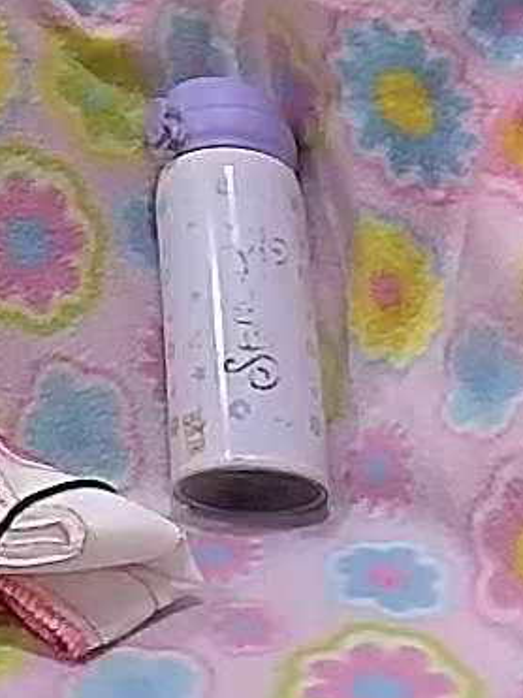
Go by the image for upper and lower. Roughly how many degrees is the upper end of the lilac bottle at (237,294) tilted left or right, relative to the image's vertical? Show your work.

Ends: upper (217,78); lower (248,514)
Result: Left by 4 degrees

